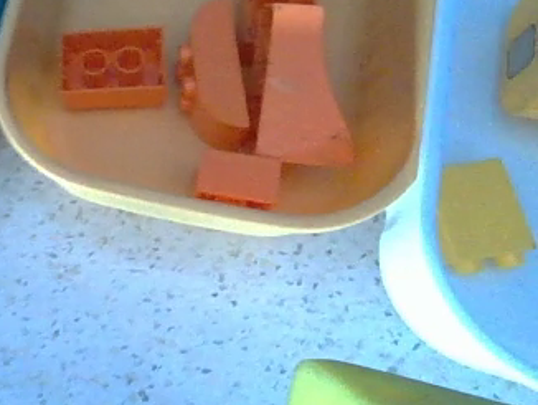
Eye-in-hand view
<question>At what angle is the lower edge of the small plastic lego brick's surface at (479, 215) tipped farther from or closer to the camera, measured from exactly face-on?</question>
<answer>closer to the camera by 13°</answer>
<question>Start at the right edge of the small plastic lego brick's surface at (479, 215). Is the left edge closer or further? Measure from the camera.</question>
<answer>closer</answer>
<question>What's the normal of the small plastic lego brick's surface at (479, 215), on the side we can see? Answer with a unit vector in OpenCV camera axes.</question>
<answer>(0.21, -0.21, -0.96)</answer>
